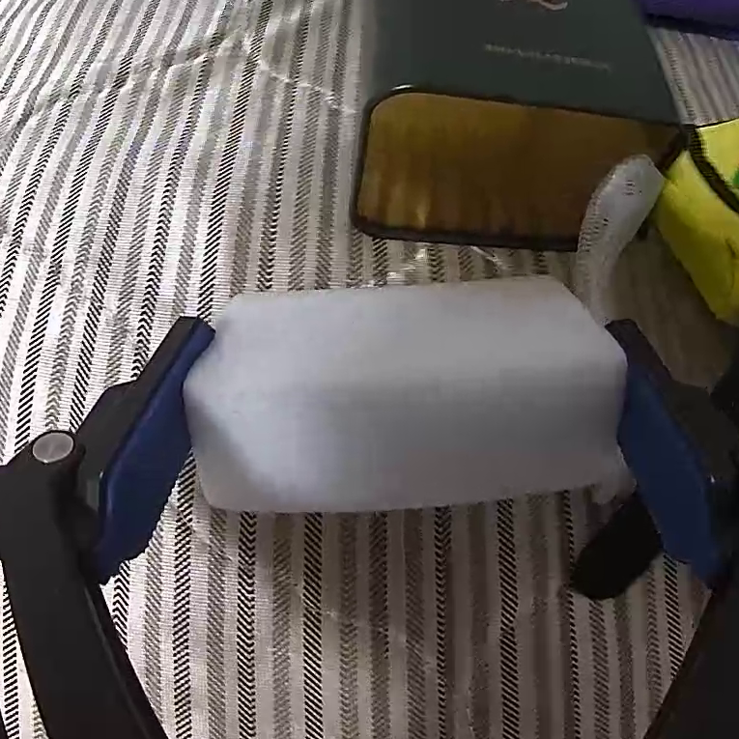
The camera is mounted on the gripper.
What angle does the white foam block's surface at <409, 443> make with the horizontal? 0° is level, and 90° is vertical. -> 46°
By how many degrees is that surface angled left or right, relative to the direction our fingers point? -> Right by 2°
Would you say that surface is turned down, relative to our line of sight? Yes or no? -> Yes
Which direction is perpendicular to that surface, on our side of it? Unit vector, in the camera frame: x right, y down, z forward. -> x=-0.01, y=0.50, z=-0.86
